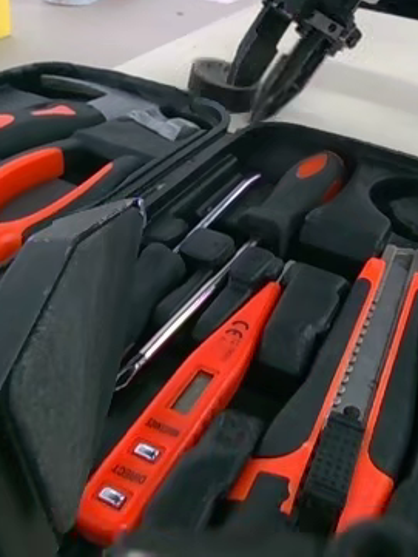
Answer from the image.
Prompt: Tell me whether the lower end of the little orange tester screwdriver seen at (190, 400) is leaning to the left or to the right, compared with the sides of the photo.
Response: left

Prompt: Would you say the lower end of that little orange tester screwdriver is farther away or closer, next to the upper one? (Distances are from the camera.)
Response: closer

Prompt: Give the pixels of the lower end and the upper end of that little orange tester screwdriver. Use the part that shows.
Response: (86, 538) and (279, 283)

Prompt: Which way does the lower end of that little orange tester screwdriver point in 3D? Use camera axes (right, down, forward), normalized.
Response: (-0.49, 0.52, -0.70)

